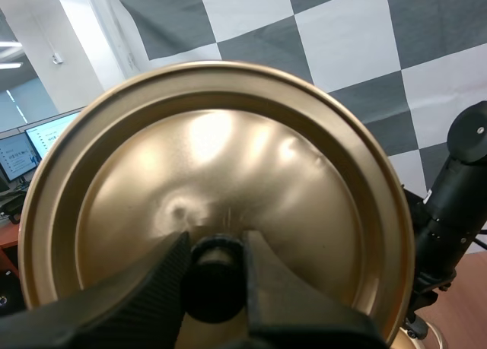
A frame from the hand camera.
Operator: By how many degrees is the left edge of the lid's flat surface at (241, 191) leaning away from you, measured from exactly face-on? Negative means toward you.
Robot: 2
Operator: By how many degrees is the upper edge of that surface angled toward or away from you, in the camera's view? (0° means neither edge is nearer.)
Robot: toward by 3°
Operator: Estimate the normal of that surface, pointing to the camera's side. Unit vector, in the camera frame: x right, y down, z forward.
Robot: x=-0.04, y=0.00, z=-1.00
